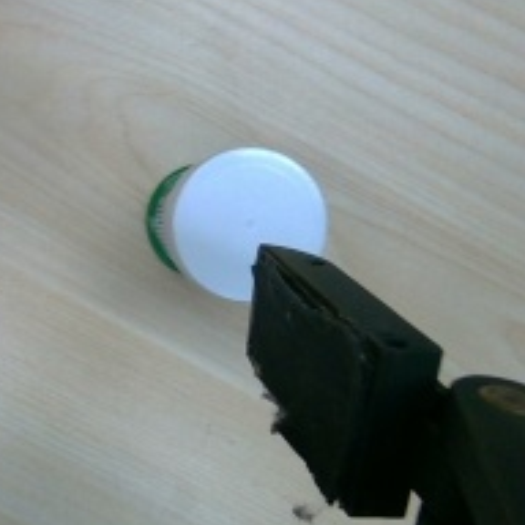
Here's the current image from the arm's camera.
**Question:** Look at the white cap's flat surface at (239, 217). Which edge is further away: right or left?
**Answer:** right

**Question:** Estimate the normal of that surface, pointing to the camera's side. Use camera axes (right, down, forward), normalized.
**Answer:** [0.32, 0.10, -0.94]

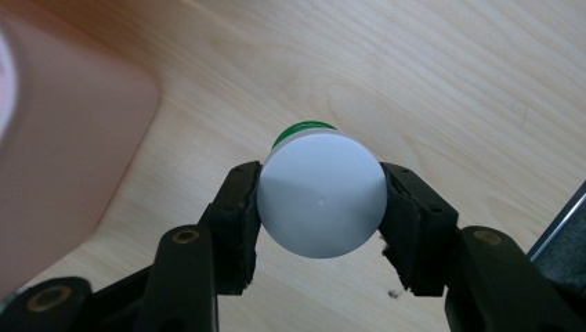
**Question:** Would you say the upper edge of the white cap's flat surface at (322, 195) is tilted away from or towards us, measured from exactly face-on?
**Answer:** towards

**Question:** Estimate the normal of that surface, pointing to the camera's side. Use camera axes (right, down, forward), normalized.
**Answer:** [0.01, 0.19, -0.98]

